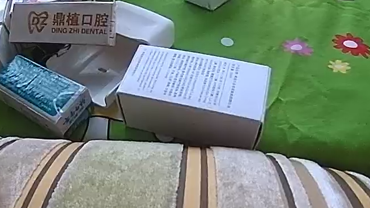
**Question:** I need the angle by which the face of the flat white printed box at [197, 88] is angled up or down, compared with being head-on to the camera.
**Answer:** 39° up

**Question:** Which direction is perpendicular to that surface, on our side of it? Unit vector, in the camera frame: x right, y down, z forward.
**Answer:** (-0.02, -0.60, -0.80)

